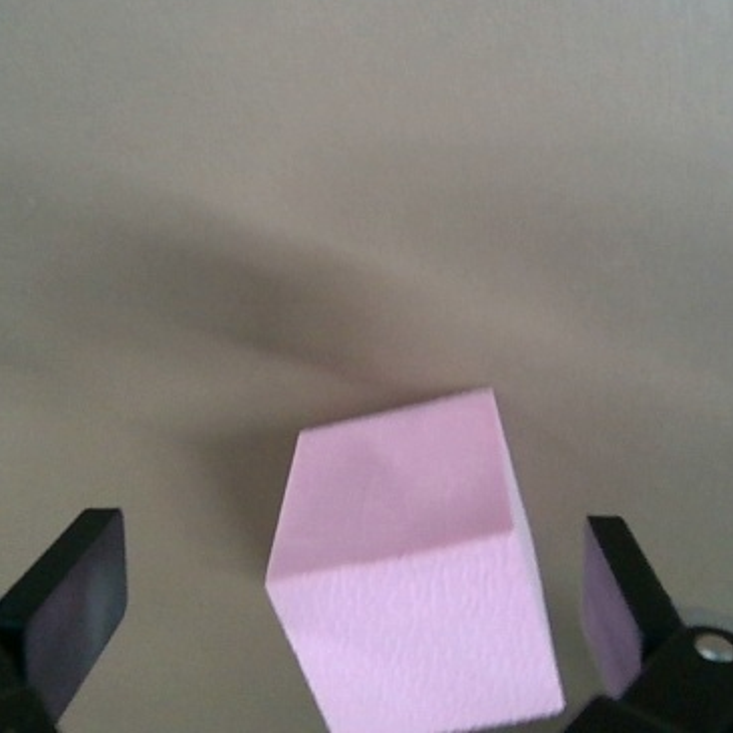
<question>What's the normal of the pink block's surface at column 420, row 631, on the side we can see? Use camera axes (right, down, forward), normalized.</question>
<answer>(-0.04, 0.49, -0.87)</answer>
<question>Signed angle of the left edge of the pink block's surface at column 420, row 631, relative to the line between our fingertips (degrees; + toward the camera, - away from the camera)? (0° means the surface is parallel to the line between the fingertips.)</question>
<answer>0</answer>
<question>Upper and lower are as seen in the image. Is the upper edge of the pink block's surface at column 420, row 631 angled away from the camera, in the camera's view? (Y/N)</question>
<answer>N</answer>
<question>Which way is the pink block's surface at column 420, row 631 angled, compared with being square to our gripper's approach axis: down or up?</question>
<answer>Down</answer>
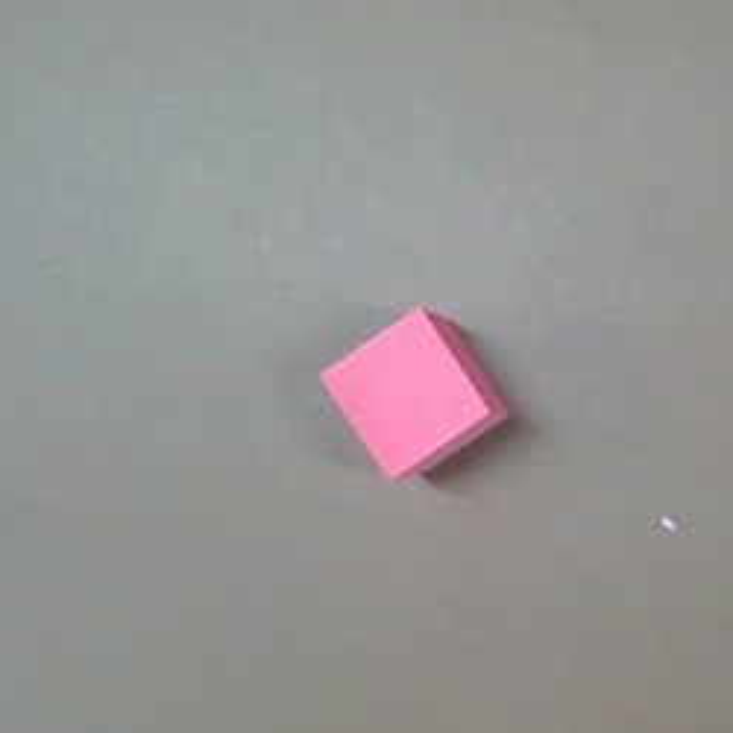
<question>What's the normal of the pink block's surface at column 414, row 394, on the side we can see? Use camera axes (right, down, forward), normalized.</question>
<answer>(-0.32, -0.07, -0.95)</answer>
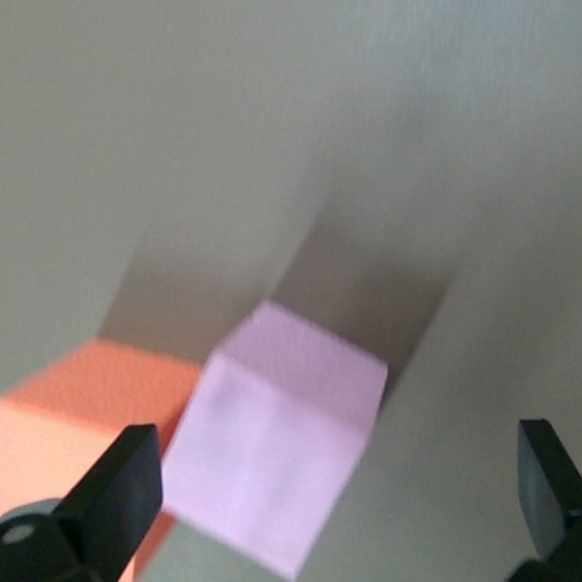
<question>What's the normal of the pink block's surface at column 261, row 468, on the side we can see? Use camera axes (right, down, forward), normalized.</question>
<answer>(-0.28, 0.27, -0.92)</answer>
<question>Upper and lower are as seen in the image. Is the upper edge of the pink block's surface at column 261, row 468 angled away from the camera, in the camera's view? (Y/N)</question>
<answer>N</answer>
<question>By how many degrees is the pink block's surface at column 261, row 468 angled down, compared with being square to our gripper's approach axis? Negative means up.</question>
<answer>2</answer>
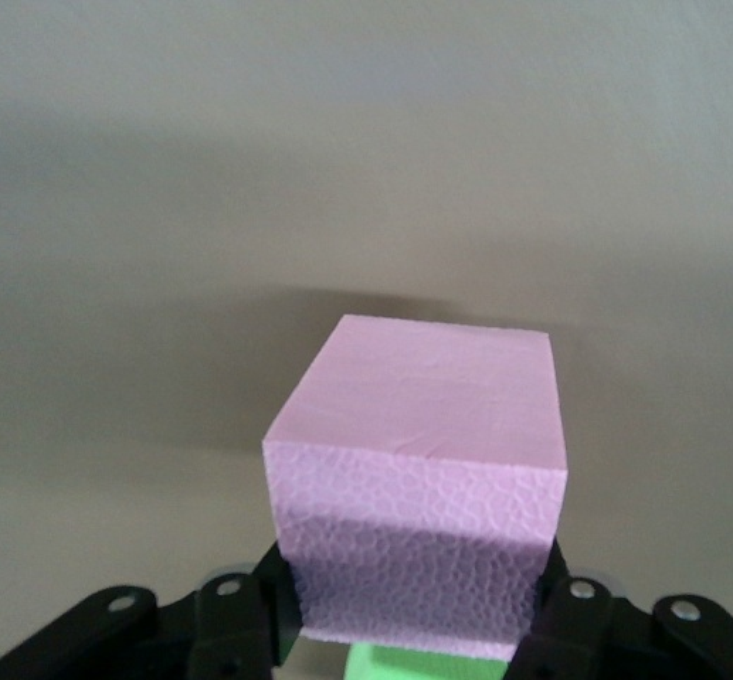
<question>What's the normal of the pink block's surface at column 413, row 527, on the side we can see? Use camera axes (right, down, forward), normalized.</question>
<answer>(-0.21, 0.45, -0.87)</answer>
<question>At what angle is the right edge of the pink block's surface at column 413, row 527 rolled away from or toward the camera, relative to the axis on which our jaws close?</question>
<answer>4° toward</answer>
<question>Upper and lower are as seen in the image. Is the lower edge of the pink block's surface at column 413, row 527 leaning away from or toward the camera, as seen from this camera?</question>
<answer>Away</answer>
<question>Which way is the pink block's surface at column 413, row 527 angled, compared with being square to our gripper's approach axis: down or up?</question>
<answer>Down</answer>
